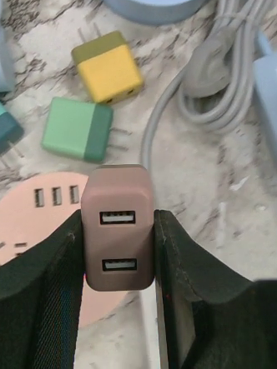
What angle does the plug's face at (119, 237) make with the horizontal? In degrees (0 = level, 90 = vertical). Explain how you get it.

Normal (right, down, forward): [0.02, 0.19, -0.98]
Up: [0.09, -0.06, -0.99]
Result: 15 degrees.

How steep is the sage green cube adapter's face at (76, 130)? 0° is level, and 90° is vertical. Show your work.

Normal (right, down, forward): [0.05, -0.07, -1.00]
Up: [0.09, -0.06, -0.99]
Result: 2 degrees.

